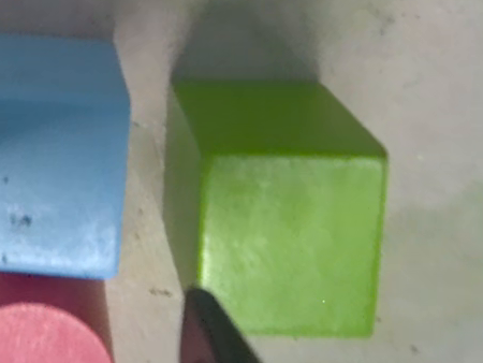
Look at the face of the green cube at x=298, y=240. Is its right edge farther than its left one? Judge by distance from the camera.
yes
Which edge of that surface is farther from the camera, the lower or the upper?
lower
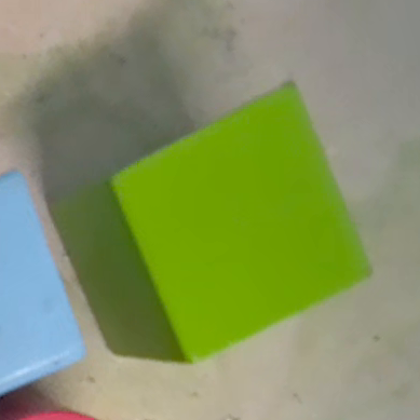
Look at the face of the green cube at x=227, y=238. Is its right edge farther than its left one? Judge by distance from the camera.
yes
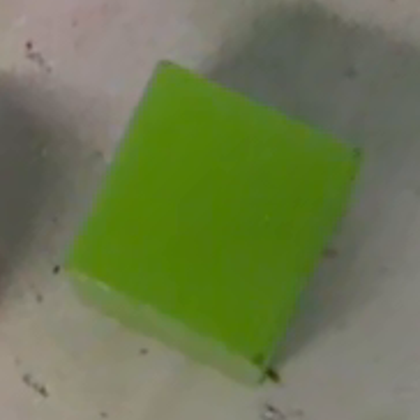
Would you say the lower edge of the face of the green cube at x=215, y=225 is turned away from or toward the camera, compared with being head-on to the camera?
toward
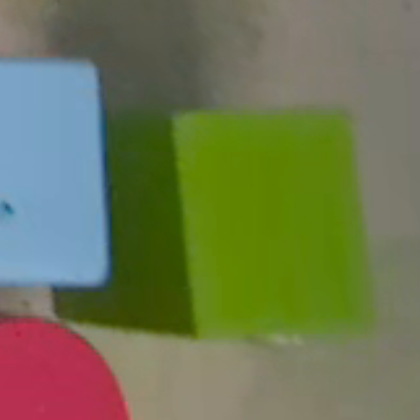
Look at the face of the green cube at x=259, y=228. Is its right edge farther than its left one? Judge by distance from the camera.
yes
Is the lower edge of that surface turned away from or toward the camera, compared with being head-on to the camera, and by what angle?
2 degrees toward
